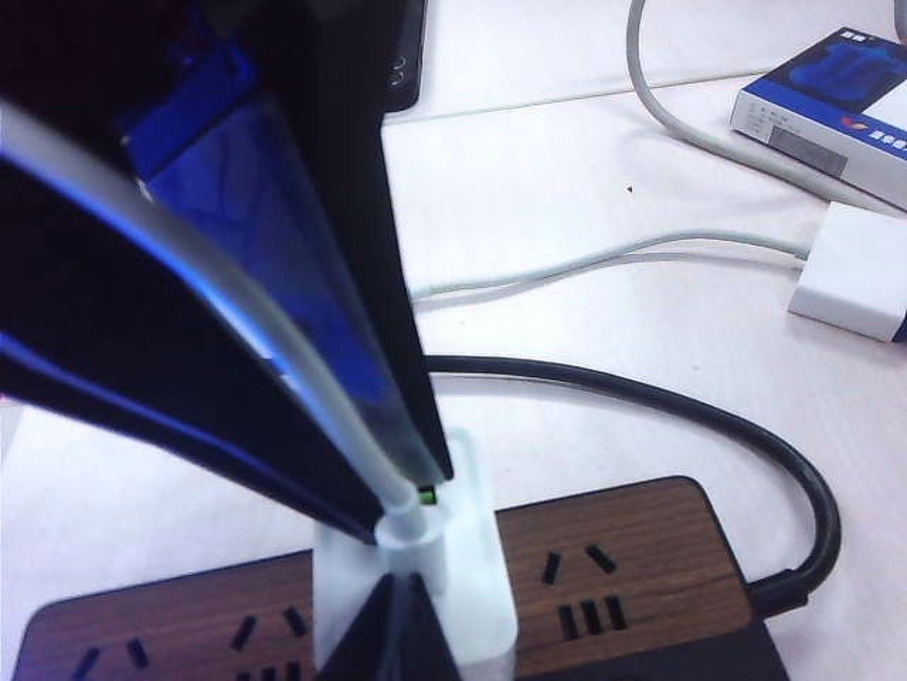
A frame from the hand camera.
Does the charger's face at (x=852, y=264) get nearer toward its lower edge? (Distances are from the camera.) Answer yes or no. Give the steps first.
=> Normal (right, down, forward): [-0.12, -0.62, -0.78]
Result: Yes
